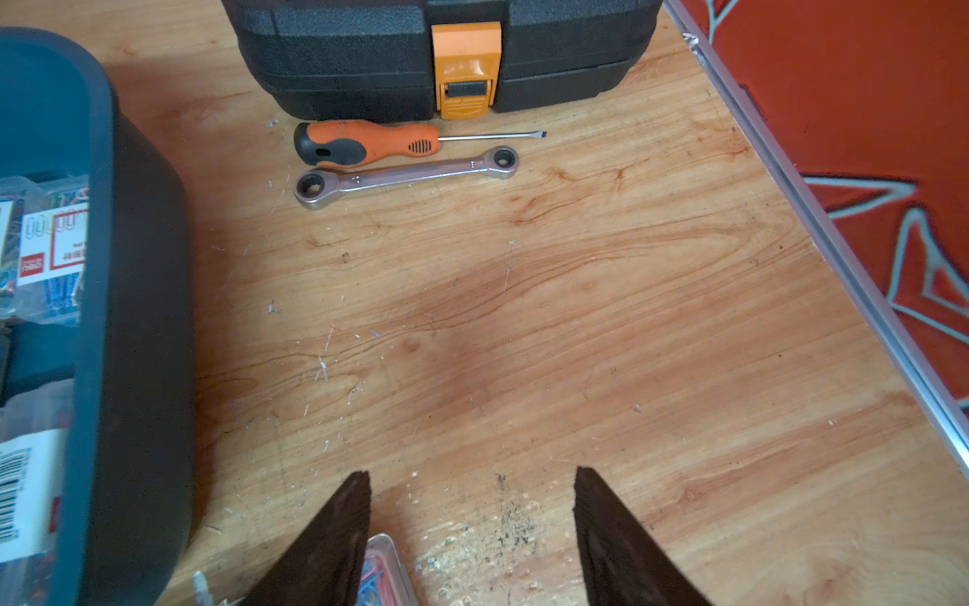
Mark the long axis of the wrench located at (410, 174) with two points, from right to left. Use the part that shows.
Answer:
(518, 158) and (293, 190)
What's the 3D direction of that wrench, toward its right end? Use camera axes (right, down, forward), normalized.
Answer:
[0.97, -0.18, 0.15]
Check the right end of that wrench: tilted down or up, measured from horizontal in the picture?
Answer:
up
